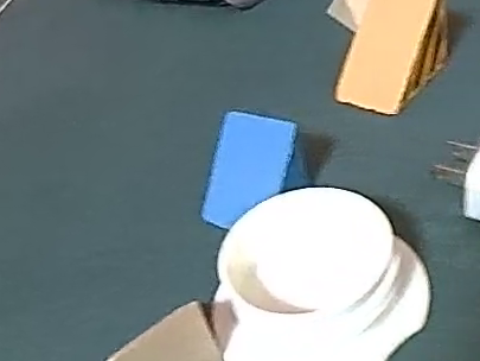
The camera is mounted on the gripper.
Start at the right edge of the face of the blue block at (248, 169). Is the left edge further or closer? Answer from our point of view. further
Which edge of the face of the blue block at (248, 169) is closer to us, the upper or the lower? the lower edge
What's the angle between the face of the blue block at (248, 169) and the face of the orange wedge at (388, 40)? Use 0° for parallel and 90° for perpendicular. 1 degree
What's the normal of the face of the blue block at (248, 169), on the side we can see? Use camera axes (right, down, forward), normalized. (-0.57, -0.11, -0.81)
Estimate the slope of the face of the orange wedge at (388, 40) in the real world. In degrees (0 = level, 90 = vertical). 45 degrees
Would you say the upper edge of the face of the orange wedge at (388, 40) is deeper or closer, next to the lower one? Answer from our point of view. deeper
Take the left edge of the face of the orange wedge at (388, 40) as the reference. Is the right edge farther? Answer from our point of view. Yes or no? no
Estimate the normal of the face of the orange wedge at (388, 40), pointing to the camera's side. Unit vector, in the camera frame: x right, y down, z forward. (-0.59, -0.09, -0.81)
